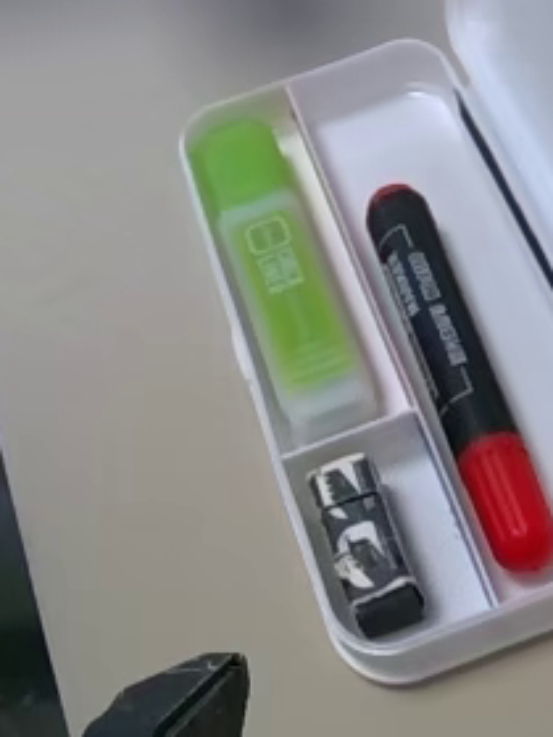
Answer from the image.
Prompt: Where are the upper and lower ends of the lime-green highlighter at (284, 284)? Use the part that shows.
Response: (228, 123) and (336, 431)

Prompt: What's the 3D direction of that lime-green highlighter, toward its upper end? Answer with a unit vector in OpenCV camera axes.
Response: x=-0.23, y=-0.72, z=0.66

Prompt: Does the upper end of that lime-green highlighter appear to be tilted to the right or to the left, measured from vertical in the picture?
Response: to the left

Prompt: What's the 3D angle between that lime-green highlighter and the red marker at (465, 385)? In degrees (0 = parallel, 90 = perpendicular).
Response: 3°

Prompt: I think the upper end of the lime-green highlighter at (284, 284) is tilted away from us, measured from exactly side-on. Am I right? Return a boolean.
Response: true

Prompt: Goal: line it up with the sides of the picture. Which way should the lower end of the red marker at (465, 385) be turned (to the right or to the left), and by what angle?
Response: turn it 20° to the left

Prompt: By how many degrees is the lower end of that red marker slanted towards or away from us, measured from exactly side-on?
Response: 37° towards us

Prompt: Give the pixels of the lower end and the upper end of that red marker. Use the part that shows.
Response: (533, 571) and (391, 185)

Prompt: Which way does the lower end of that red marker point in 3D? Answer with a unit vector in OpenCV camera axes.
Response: x=0.20, y=0.75, z=-0.63

